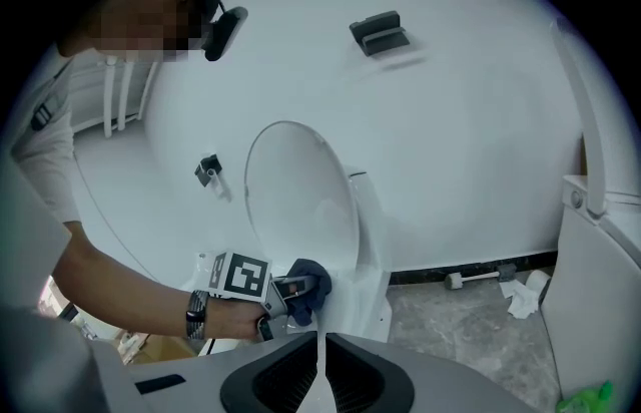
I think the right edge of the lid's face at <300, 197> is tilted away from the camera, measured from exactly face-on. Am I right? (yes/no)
no
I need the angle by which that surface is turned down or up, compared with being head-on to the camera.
down by 6°
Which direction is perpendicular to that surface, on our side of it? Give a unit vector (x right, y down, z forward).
(-0.47, 0.12, -0.88)
